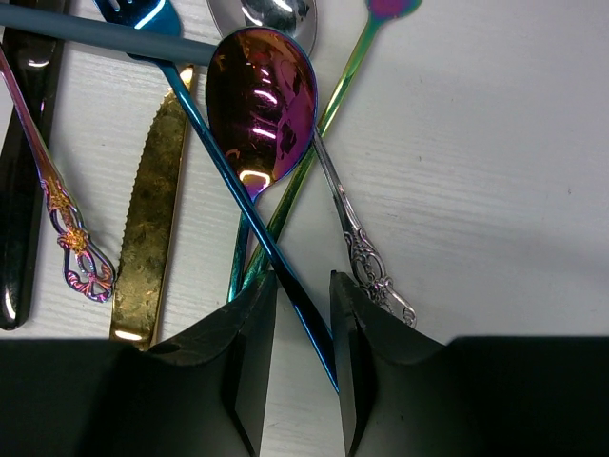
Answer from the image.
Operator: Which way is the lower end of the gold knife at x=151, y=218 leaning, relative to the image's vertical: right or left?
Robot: Left
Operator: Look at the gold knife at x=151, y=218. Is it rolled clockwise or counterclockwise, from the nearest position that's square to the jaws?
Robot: Clockwise
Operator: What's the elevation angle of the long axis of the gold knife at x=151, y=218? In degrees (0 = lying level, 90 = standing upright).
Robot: 0 deg
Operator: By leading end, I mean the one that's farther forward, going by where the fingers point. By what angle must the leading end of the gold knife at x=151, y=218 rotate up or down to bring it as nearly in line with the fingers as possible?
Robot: Turn it 51 deg down
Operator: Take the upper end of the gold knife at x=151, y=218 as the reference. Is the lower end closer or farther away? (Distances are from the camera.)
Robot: Farther away
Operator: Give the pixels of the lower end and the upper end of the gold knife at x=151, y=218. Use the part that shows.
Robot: x=131, y=349 and x=172, y=91
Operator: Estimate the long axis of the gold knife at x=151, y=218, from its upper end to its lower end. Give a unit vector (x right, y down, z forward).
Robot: (-0.22, 0.96, 0.17)
